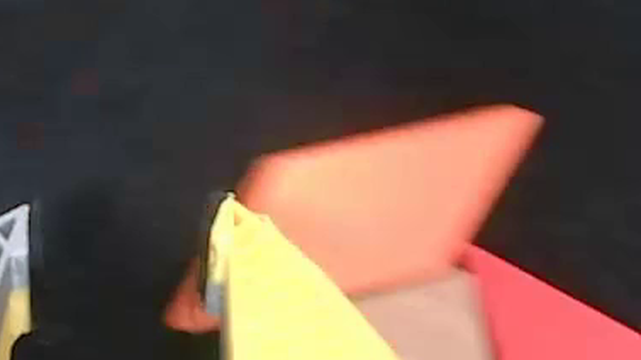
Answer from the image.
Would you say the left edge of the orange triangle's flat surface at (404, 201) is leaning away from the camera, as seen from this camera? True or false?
False

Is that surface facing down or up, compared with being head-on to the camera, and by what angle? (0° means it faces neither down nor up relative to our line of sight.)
Down by 4 degrees

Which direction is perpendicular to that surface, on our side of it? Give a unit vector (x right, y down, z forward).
(0.43, 0.04, -0.90)

